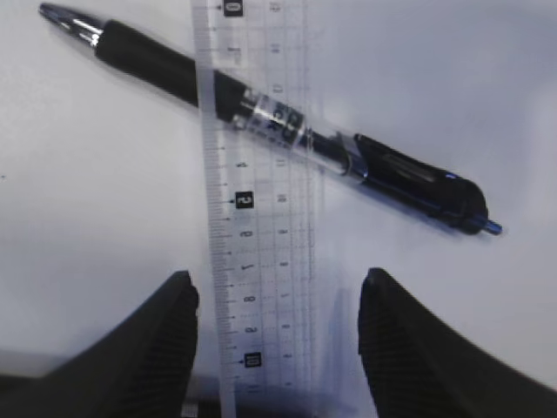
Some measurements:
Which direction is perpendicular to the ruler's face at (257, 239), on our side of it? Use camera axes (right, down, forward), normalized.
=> (0.13, 0.23, -0.96)
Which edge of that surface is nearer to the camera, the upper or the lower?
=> the upper edge
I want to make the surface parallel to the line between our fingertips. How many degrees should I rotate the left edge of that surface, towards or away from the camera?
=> turn it away from the camera by 6°
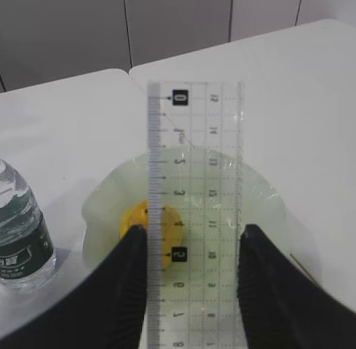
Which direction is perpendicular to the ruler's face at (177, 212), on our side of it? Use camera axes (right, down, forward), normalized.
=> (0.07, 0.06, -1.00)
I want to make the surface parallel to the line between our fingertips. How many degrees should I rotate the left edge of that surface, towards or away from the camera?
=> turn it away from the camera by 5°
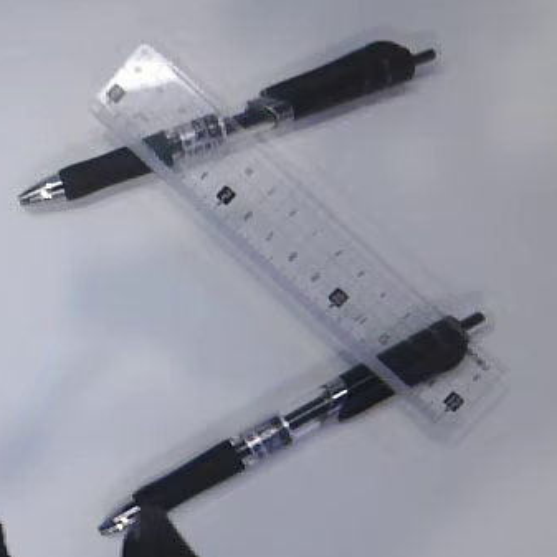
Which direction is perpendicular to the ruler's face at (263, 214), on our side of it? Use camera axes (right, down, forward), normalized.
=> (0.20, -0.11, -0.97)
